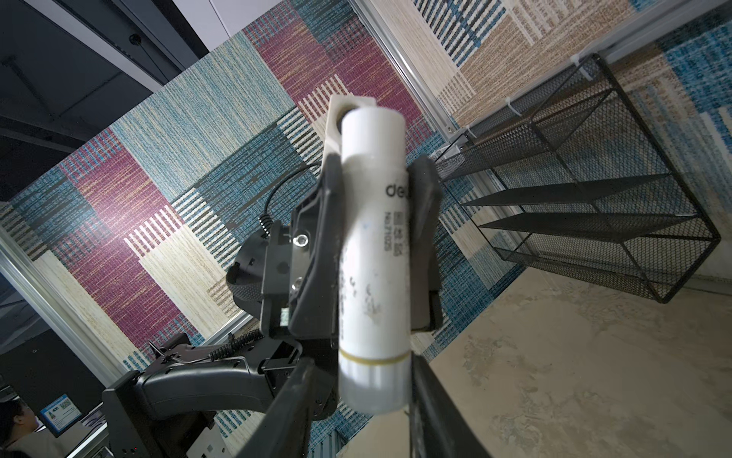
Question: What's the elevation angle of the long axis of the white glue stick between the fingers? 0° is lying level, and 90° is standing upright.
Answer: 51°

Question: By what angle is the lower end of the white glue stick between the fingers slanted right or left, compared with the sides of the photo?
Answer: 0°

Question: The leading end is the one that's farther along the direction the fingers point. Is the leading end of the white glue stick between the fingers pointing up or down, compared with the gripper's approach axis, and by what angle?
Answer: 62° up

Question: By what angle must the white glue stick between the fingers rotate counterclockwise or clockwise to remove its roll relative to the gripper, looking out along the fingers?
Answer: 0°

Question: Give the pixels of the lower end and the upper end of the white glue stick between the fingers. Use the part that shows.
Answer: <375, 414> and <374, 107>

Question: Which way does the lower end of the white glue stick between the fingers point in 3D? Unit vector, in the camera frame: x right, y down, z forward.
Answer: x=0.01, y=1.00, z=0.00

